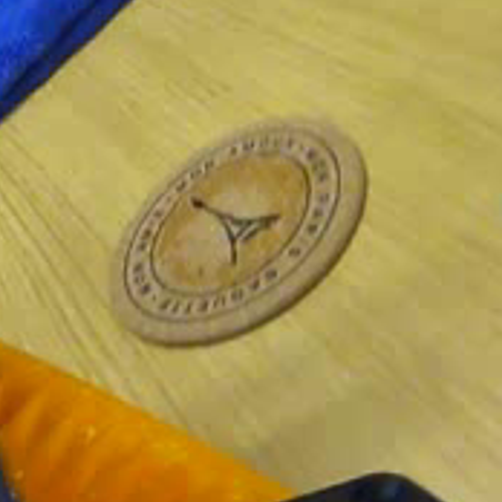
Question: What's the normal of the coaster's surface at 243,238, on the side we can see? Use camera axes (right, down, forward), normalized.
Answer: x=-0.50, y=-0.56, z=-0.66

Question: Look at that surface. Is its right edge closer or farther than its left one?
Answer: Closer.

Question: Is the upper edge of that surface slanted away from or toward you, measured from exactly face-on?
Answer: Away from me.

